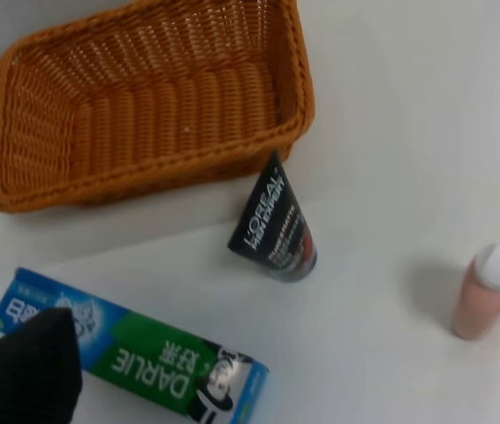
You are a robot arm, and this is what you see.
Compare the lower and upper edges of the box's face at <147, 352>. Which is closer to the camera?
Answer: The lower edge
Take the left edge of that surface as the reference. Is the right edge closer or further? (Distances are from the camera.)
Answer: Closer
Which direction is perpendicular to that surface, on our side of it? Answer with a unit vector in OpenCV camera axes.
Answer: [-0.27, -0.39, -0.88]
